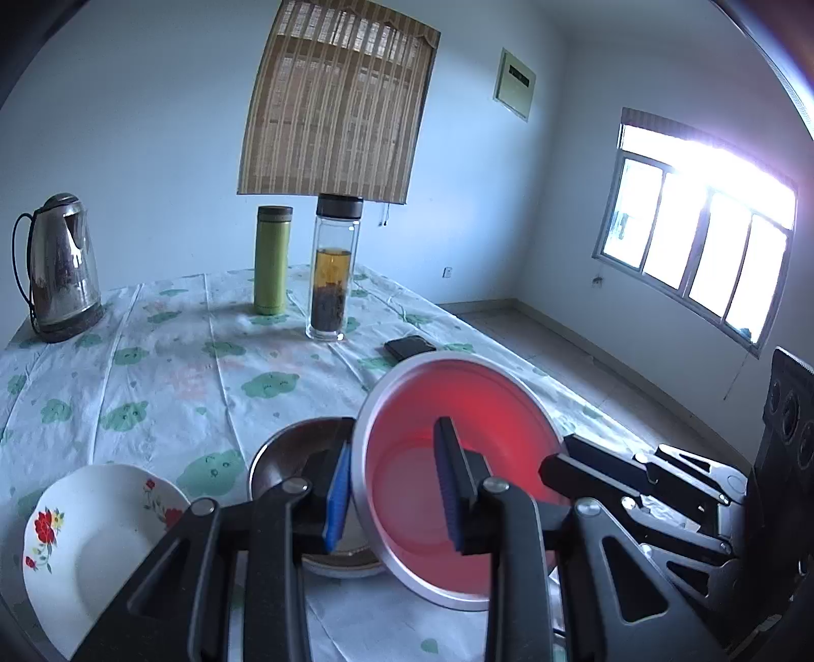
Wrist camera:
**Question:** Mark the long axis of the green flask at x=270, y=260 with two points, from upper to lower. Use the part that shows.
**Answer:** x=274, y=205 and x=269, y=315

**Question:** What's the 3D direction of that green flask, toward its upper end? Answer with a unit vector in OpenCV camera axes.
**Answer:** [0.18, -0.90, -0.40]

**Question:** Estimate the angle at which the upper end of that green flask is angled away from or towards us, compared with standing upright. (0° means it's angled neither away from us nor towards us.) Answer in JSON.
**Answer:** {"direction": "away", "degrees": 2}

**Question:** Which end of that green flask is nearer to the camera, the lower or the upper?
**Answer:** The upper end.

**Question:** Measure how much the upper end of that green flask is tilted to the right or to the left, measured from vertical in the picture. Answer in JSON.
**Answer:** {"direction": "right", "degrees": 3}

